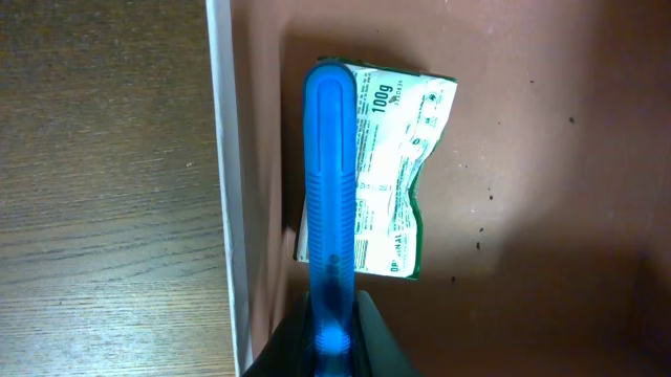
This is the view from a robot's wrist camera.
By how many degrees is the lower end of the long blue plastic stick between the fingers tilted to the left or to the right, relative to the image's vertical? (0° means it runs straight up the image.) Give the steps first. Ends: lower (332, 375); upper (330, 62)
Result: 0°
